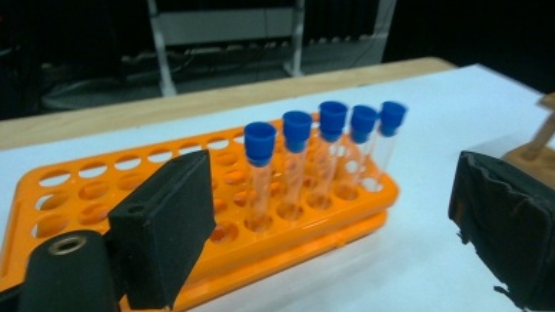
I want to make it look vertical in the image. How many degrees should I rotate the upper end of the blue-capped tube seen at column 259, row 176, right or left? turn it 1 deg left
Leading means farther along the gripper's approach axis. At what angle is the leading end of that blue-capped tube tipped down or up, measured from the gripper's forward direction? 62 deg down
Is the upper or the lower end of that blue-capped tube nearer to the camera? upper
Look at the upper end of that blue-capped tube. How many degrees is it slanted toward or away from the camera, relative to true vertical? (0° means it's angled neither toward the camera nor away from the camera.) 8 deg toward
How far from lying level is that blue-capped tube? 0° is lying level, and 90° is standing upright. 82 deg
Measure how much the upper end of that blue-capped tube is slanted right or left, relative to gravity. 0 deg
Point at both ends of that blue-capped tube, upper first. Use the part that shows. column 260, row 122 and column 257, row 231
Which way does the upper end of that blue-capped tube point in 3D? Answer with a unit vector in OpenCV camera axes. x=0.06, y=-0.69, z=-0.72
